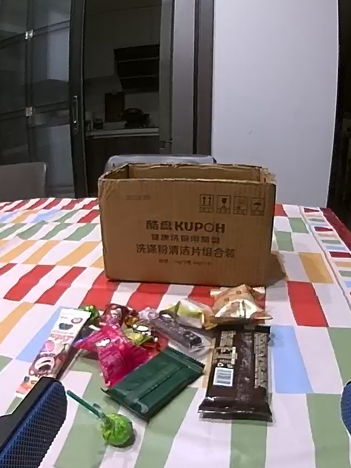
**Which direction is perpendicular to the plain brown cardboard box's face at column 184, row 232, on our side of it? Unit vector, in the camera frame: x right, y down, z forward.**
(-0.16, 0.37, -0.92)

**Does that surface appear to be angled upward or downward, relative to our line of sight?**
Down.

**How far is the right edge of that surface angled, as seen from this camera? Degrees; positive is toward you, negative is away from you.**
8

